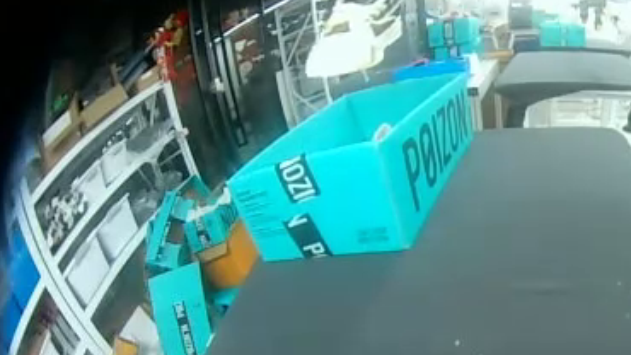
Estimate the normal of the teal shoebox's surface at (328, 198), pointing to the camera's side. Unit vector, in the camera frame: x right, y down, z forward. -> (-0.49, 0.46, -0.74)
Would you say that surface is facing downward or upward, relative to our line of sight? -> Down
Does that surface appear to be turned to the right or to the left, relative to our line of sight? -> Left
